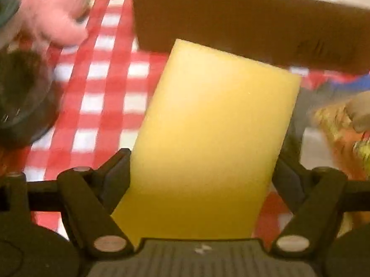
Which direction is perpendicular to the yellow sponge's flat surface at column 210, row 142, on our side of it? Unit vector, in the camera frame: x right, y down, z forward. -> x=-0.08, y=0.00, z=-1.00
